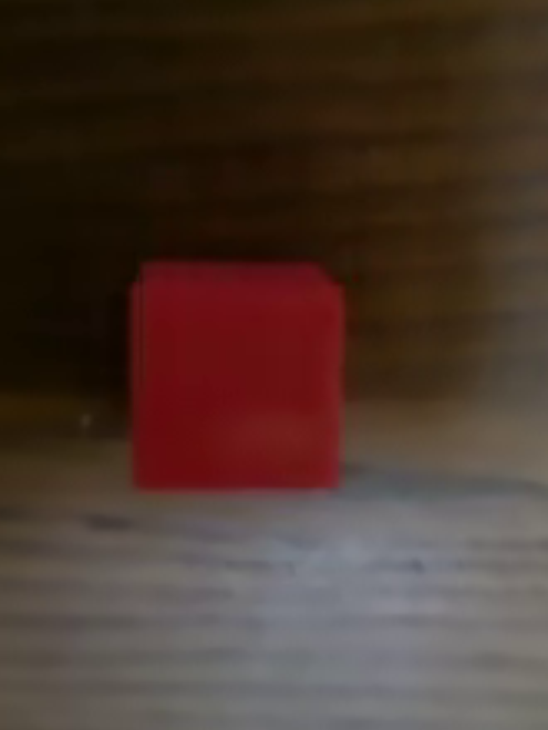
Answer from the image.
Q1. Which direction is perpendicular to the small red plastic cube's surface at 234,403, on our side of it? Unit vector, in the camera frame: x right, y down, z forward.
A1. (0.06, 0.19, -0.98)

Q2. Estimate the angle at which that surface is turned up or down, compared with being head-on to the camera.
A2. down by 13°

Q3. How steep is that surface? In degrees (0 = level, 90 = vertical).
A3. 2°

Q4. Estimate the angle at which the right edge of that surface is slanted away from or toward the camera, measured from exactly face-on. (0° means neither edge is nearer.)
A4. away from the camera by 1°

